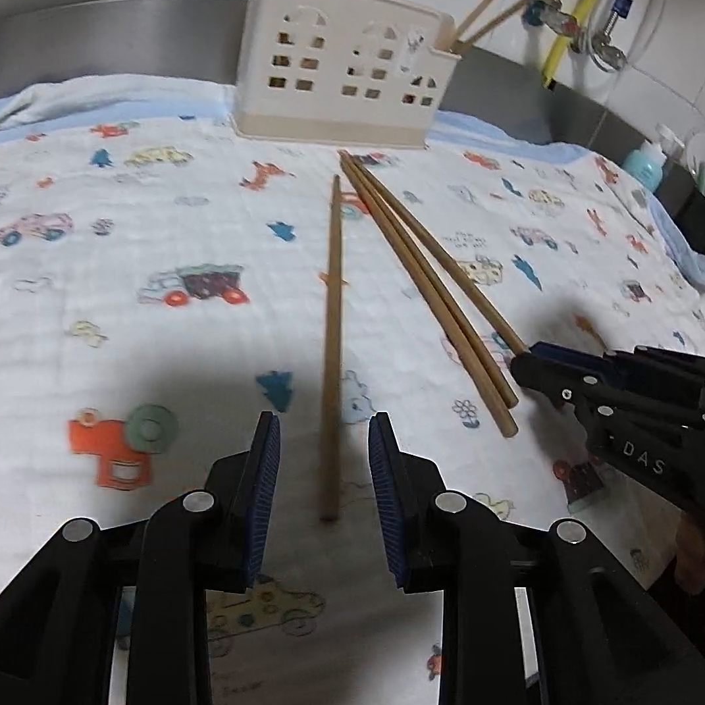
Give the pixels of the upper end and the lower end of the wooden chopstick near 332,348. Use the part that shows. 336,175 and 327,521
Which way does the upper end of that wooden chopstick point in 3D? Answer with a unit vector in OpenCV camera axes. (-0.01, -0.80, 0.60)
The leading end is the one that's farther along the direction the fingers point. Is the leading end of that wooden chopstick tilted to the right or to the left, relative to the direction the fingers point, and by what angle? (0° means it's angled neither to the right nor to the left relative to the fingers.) 3° right
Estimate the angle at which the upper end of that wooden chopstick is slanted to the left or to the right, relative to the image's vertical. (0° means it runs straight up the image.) 1° right
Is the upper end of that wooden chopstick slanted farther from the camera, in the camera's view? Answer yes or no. Yes
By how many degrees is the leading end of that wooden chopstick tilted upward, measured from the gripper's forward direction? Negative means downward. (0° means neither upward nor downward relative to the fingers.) 34
